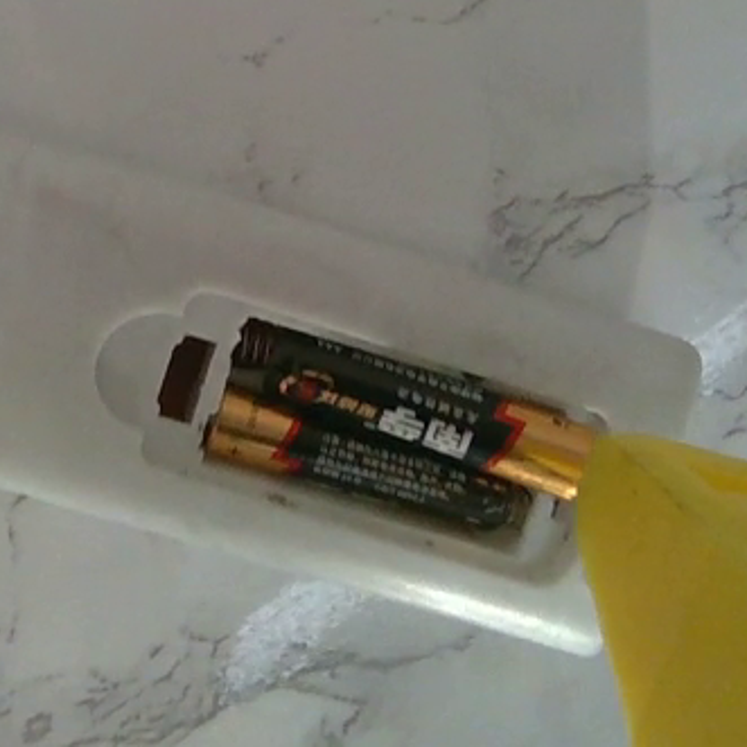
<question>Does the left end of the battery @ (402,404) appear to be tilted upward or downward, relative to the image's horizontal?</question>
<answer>up</answer>
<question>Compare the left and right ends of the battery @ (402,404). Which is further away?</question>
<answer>right</answer>
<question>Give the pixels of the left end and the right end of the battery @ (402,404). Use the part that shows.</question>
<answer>(233,351) and (589,461)</answer>
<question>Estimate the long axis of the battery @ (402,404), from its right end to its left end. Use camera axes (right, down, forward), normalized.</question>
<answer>x=-0.95, y=-0.28, z=-0.11</answer>
